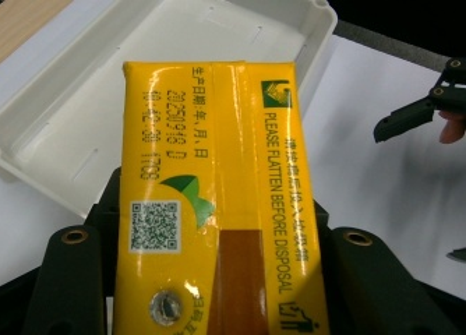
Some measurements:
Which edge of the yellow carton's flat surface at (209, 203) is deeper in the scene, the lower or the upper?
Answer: upper
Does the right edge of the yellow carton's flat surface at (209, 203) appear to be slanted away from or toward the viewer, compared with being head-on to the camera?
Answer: away
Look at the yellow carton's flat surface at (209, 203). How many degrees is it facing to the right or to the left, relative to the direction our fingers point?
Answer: right by 1 degree
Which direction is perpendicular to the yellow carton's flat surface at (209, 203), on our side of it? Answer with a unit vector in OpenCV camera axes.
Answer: (0.21, -0.26, -0.94)
